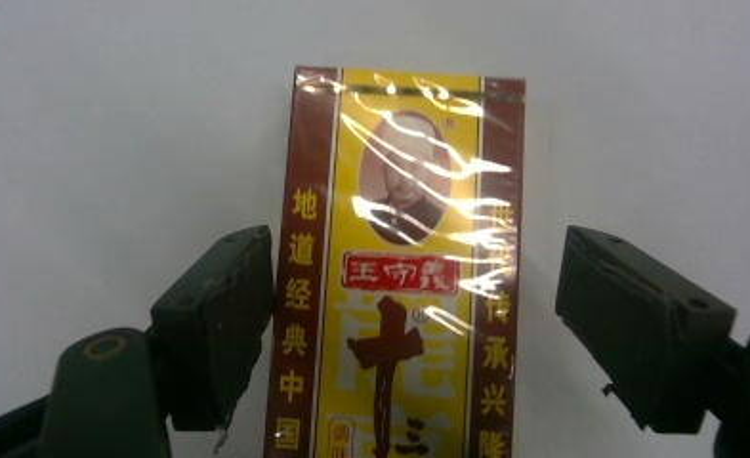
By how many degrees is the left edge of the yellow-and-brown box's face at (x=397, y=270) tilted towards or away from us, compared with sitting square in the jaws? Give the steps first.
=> Normal (right, down, forward): x=-0.04, y=-0.06, z=-1.00
Line between the fingertips: x=1.00, y=0.01, z=-0.01
Result: 2° away
